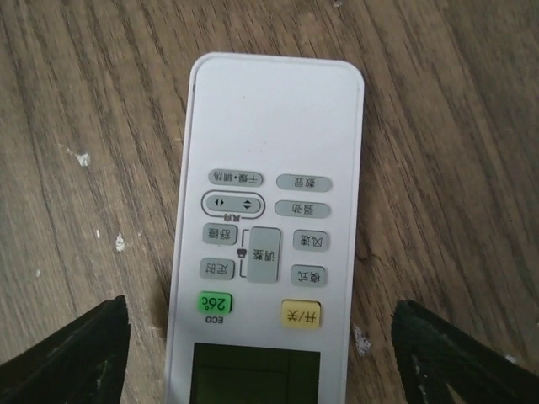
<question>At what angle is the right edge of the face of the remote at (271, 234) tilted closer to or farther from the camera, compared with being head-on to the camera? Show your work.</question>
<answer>Normal (right, down, forward): [0.02, -0.06, -1.00]
Result: 1° farther</answer>
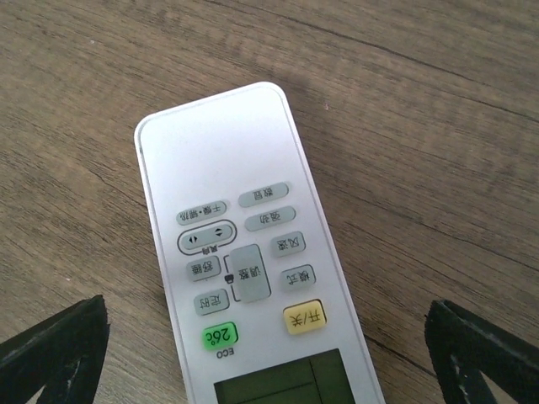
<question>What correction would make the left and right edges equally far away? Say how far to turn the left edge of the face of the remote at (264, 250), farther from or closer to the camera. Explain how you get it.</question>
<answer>Normal (right, down, forward): [-0.06, -0.20, -0.98]
Result: turn it 5° closer to the camera</answer>
